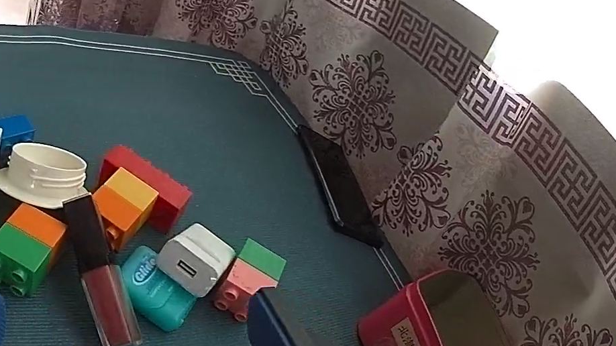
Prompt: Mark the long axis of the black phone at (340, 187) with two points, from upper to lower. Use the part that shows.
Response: (306, 122) and (370, 254)

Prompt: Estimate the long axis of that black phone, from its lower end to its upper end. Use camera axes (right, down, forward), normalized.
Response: [-0.32, -0.69, 0.65]

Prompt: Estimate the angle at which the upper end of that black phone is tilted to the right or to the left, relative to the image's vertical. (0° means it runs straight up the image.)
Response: 26° left

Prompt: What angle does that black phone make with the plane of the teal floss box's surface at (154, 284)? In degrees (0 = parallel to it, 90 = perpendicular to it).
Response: 3°

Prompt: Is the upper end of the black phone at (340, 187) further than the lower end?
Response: yes

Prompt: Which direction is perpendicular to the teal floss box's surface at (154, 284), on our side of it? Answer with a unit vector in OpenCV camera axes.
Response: [0.56, -0.67, -0.50]

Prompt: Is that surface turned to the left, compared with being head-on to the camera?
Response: no

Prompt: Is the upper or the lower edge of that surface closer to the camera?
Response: lower

